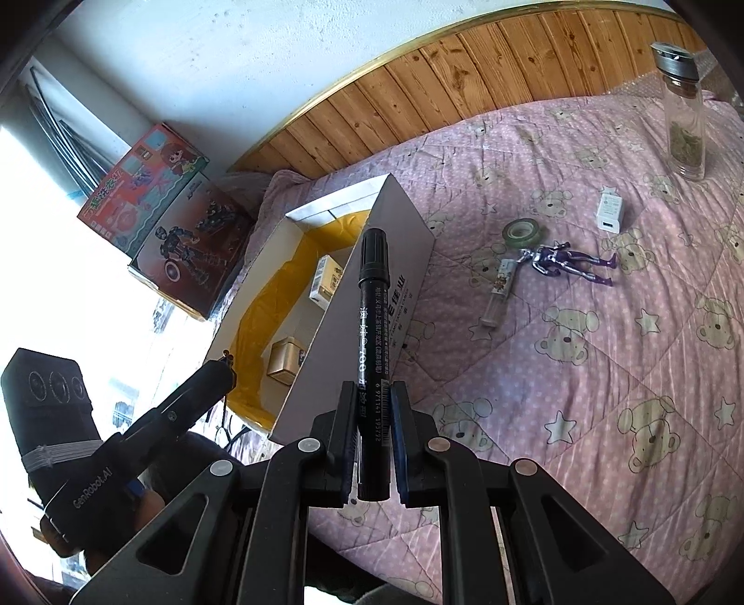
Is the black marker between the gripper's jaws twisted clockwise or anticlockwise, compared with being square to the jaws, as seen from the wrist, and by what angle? Clockwise by 1 degree
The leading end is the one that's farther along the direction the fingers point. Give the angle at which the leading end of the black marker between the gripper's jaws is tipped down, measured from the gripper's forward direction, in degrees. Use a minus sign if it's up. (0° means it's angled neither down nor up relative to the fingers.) -52
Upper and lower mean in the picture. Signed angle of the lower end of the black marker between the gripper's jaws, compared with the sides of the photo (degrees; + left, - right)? 1
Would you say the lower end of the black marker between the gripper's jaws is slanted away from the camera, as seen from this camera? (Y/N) N
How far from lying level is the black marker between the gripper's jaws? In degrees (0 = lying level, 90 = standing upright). 10 degrees
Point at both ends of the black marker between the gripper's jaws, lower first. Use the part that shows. <372, 501> and <375, 228>
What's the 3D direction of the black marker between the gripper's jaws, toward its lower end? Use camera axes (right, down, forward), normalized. x=-0.01, y=0.90, z=-0.44
